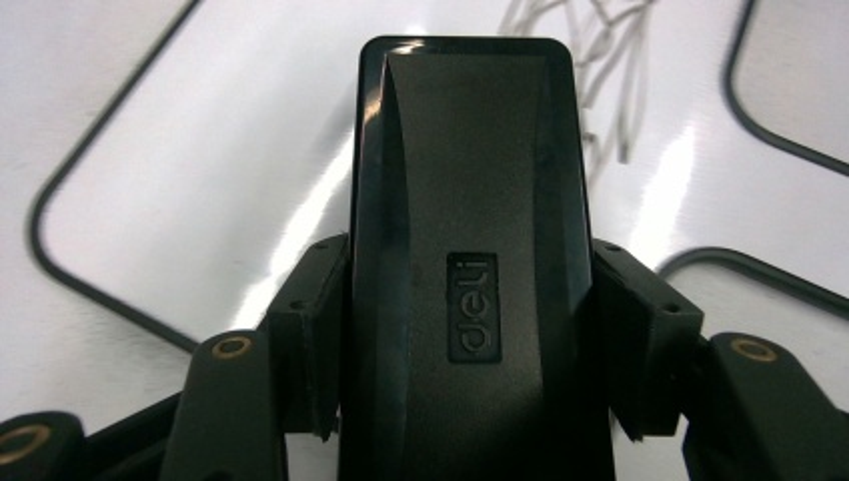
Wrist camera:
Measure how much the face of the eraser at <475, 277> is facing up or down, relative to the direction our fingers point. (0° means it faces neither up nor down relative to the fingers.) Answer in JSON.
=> {"direction": "up", "degrees": 32}
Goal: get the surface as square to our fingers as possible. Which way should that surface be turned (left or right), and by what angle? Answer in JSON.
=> {"turn": "left", "degrees": 2}
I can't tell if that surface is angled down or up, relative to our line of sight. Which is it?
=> Up.
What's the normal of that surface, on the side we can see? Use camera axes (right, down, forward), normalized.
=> x=0.03, y=-0.26, z=-0.97
